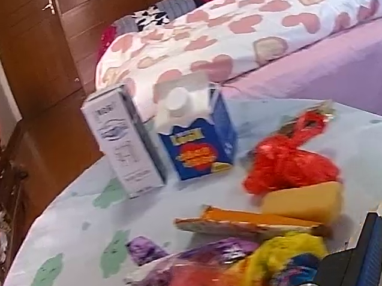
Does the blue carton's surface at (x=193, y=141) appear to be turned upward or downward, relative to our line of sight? down
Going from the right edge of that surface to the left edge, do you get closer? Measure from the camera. no
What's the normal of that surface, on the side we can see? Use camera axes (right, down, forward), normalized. x=-0.17, y=0.50, z=-0.85
